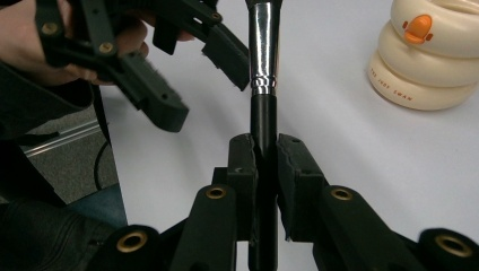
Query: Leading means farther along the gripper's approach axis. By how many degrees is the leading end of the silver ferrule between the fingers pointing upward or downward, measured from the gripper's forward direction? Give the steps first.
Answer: Ends: upper (265, 2); lower (263, 94)
Axis, lower to upper (right, down, forward): (0.03, -1.00, 0.08)
Fingers: (-0.01, -0.31, 0.95)
Result: 67° upward
